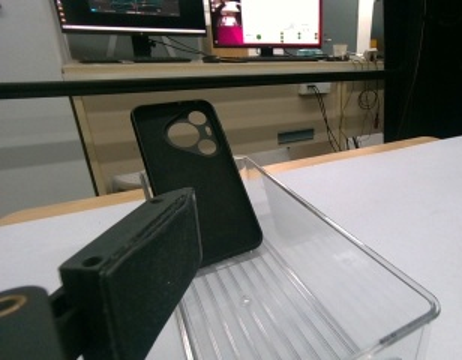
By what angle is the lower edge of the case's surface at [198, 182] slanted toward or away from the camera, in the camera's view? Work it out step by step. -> Normal (right, down, forward): x=0.14, y=-0.43, z=-0.89
Result: 25 deg toward.
